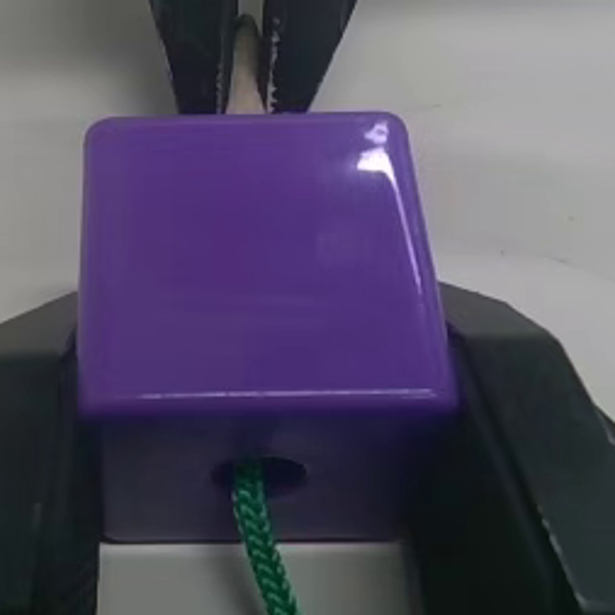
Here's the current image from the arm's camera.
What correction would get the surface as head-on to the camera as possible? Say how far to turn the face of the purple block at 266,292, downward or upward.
Turn it downward by 34 degrees.

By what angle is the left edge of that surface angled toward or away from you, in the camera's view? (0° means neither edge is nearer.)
Toward me by 4 degrees.

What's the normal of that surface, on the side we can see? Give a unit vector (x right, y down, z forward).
x=0.09, y=-0.55, z=-0.83

